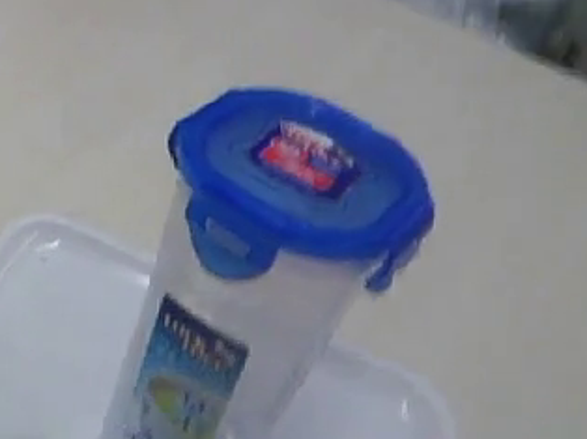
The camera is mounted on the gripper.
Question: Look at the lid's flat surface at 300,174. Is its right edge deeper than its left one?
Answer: Yep.

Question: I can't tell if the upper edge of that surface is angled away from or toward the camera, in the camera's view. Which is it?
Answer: Away.

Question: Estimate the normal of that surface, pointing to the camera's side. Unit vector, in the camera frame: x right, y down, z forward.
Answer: (0.34, -0.76, -0.56)

